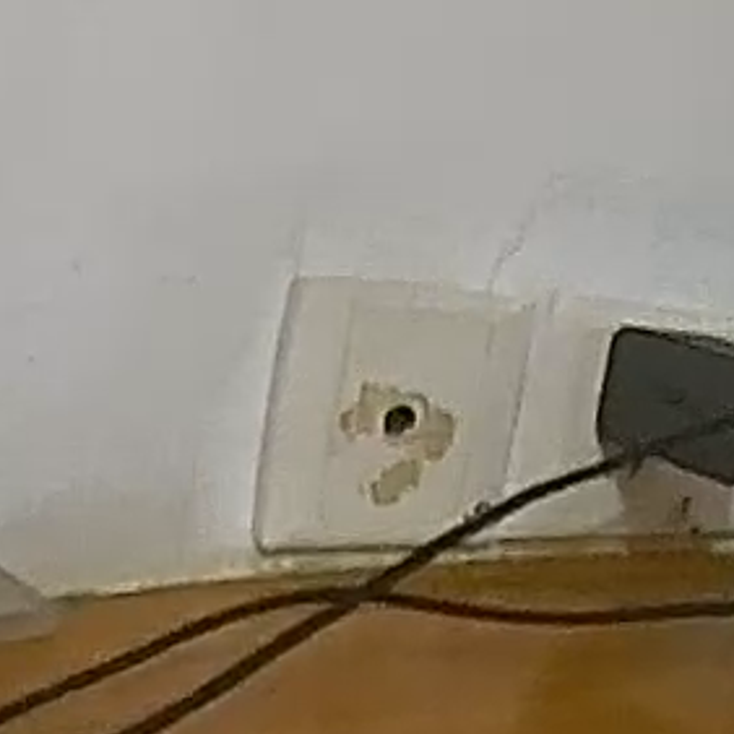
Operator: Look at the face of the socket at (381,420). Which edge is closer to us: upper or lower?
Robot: Upper.
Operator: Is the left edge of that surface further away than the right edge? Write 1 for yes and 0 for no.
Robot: 0
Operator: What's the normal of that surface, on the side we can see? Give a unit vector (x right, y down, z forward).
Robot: [0.55, 0.14, -0.82]
